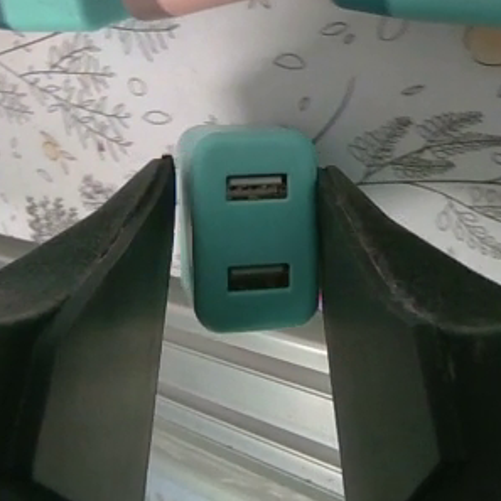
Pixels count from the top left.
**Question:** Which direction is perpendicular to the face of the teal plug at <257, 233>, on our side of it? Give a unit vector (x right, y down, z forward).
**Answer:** (0.10, 0.24, -0.96)

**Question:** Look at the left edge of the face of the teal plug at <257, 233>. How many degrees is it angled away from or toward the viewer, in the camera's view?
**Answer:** Toward by 7 degrees

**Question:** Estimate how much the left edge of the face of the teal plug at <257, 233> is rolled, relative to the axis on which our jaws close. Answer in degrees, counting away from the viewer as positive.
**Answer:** -6

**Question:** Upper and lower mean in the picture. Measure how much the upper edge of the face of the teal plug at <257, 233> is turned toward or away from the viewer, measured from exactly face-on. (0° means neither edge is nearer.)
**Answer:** Toward by 13 degrees

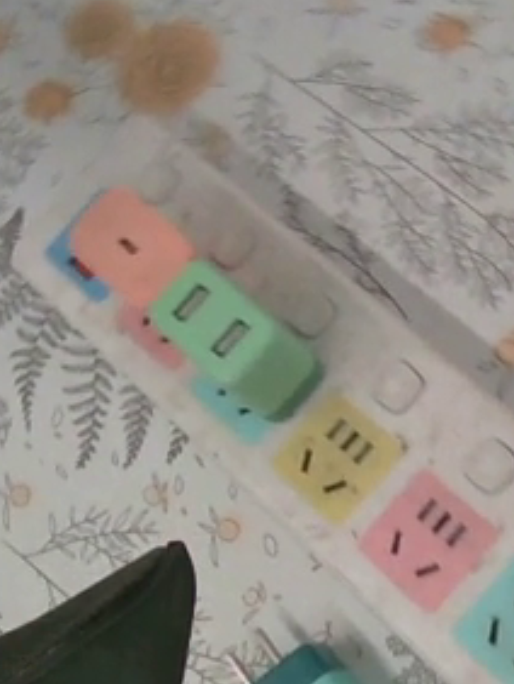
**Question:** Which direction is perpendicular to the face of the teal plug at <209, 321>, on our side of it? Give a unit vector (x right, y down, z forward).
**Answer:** (-0.36, -0.33, -0.87)

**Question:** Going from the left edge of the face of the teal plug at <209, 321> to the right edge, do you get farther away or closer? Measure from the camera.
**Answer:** Closer

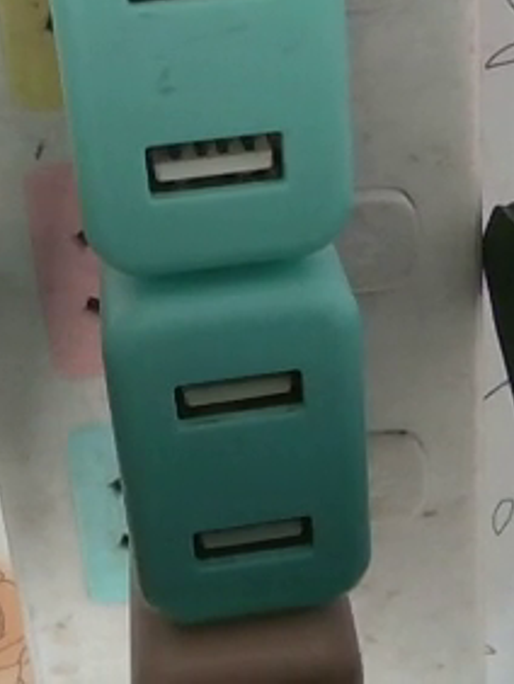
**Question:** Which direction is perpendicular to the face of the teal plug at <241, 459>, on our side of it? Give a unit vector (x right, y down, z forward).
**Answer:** (0.13, 0.53, -0.83)

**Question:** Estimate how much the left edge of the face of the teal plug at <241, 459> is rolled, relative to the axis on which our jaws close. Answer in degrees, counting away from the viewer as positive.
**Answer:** -6

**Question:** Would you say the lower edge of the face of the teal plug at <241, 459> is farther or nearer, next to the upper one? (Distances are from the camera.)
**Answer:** Farther

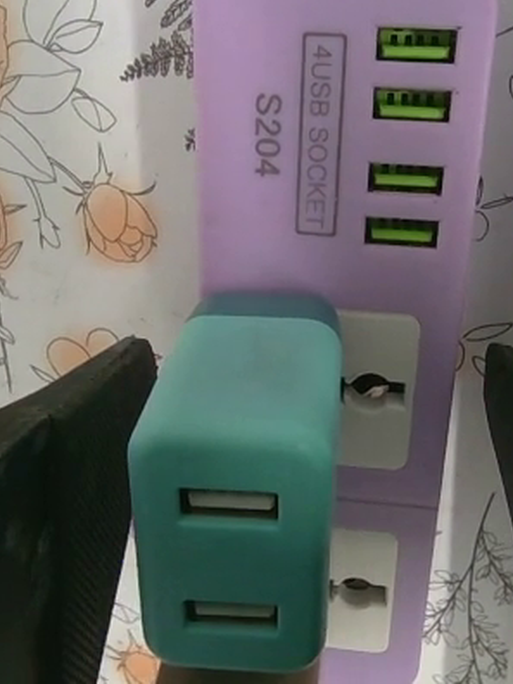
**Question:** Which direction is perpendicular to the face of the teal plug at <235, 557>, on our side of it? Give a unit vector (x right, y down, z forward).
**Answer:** (-0.14, 0.42, -0.90)

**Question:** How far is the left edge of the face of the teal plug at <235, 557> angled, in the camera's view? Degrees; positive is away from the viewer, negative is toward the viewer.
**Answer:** 12

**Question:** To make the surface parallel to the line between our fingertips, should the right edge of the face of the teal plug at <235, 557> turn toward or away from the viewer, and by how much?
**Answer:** Turn it away from the viewer by 2 degrees

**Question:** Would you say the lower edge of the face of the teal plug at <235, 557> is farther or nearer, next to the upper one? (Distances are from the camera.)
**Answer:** Farther

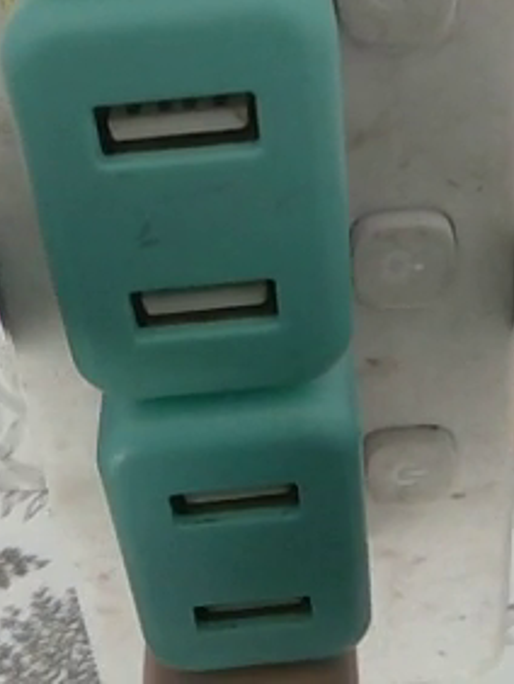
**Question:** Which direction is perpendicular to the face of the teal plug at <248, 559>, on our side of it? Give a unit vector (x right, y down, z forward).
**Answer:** (0.04, 0.65, -0.76)

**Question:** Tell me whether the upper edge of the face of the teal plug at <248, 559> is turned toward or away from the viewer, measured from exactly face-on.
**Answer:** Toward

